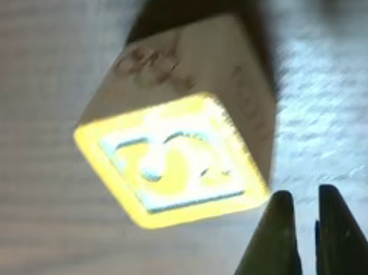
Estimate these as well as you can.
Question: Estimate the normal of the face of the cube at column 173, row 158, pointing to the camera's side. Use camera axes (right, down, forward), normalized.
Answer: (-0.19, 0.61, -0.77)

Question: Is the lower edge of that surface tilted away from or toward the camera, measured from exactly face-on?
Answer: Away from the camera.

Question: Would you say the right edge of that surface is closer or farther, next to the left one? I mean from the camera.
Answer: Closer.

